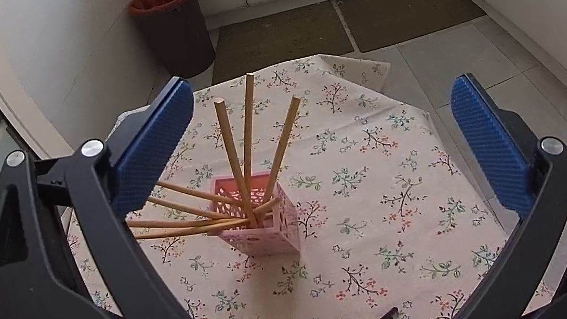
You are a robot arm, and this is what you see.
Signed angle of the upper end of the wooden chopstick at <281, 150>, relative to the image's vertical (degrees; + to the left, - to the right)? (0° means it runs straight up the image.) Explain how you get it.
Ends: upper <297, 96>; lower <265, 203>
Result: -17
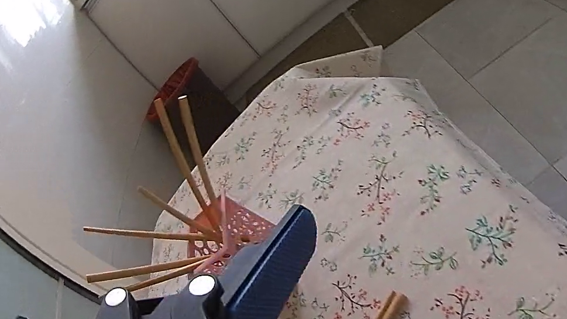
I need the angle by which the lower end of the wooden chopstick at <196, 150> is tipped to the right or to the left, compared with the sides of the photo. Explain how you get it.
Ends: lower <214, 202>; upper <181, 96>
Result: 17° right
